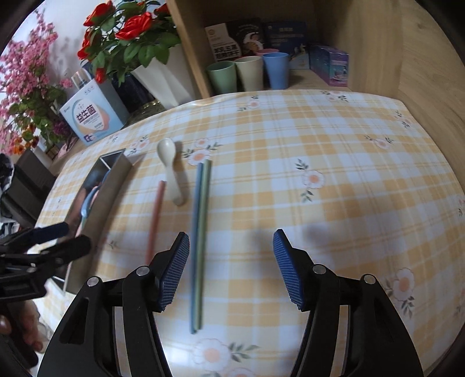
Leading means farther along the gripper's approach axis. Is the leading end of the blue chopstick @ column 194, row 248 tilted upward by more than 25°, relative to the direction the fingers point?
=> Yes
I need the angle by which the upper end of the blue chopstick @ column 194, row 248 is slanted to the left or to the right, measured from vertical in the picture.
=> 2° right
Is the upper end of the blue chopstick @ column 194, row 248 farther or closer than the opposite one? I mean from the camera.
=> Farther
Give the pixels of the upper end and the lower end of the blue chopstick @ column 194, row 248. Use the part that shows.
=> column 200, row 162 and column 193, row 333
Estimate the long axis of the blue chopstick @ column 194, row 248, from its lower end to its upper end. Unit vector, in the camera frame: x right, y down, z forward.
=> [-0.05, -0.79, 0.61]
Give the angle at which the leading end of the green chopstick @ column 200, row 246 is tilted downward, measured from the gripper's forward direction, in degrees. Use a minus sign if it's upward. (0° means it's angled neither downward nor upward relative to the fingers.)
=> -39
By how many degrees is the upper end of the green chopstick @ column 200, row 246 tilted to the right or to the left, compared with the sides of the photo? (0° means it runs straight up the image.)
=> 3° right
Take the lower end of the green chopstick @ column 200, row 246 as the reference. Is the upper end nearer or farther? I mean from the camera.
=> Farther
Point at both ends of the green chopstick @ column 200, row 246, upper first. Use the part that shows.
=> column 207, row 159 and column 198, row 330
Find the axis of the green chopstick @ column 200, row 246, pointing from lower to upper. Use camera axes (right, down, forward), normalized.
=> [-0.02, -0.79, 0.61]
